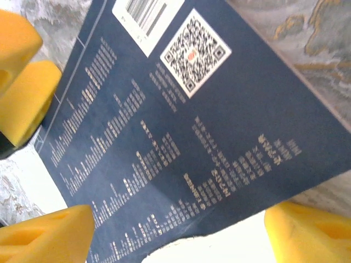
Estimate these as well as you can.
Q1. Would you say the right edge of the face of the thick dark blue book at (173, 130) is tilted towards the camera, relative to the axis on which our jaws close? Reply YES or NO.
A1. YES

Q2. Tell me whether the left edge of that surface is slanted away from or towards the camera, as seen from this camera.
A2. away

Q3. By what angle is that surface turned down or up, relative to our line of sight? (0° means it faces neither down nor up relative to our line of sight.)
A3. down by 13°

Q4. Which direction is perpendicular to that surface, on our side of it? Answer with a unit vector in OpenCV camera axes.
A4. [-0.56, 0.19, -0.81]

